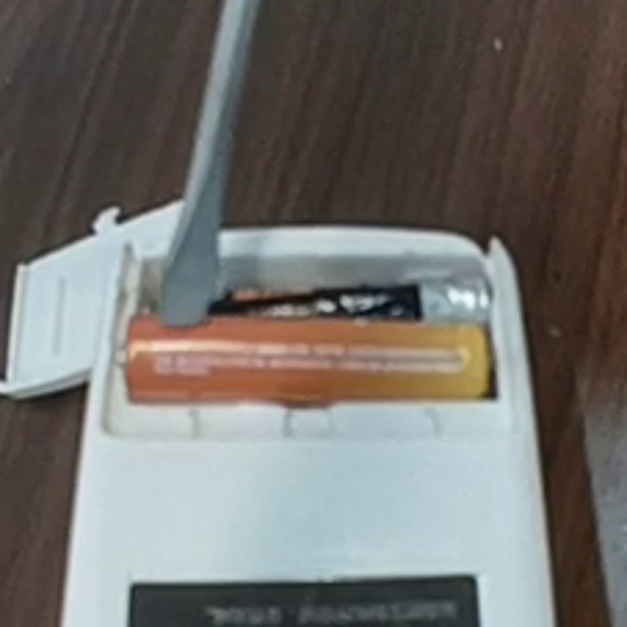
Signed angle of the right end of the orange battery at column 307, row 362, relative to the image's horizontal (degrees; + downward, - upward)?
-1
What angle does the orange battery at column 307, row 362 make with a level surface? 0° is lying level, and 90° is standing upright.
30 deg.
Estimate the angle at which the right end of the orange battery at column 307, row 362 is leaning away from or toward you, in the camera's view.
Away by 2 deg.
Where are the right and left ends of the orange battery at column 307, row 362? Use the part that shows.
column 490, row 359 and column 125, row 366
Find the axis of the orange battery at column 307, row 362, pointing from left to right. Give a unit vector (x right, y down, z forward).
x=1.00, y=-0.02, z=0.03
